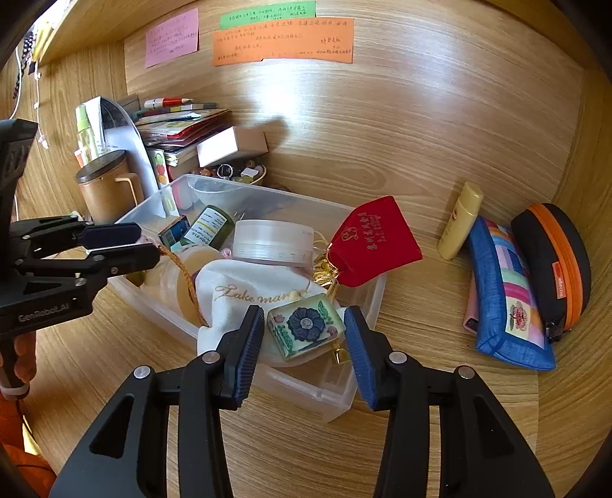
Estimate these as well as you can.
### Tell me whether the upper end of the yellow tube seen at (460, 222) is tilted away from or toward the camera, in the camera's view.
toward the camera

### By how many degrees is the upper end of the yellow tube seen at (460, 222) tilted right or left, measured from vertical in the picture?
25° right

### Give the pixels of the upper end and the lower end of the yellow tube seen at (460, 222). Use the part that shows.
(476, 185) and (442, 258)

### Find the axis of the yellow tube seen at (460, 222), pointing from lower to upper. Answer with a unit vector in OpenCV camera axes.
[0.02, -0.72, -0.69]

